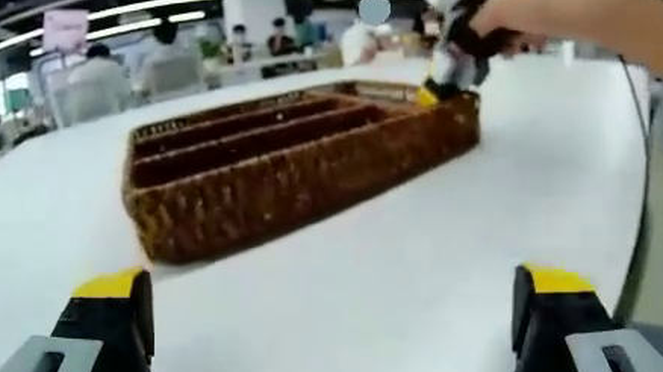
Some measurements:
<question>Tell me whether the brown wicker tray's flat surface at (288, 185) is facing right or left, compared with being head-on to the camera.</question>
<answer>Right.</answer>
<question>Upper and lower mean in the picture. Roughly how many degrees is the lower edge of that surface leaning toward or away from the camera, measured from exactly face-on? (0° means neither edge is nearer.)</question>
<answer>19° away from the camera.</answer>
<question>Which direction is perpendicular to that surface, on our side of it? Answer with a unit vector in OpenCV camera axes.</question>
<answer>(0.55, 0.28, -0.79)</answer>
